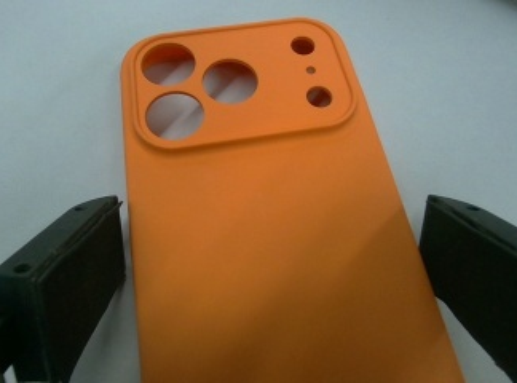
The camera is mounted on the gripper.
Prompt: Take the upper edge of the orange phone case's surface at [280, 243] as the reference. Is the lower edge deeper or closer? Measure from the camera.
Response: Closer

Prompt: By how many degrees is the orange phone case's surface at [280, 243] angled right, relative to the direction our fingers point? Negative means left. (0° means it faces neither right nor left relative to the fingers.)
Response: 0

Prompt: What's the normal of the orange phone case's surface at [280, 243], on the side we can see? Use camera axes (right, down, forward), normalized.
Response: [0.07, -0.31, -0.95]

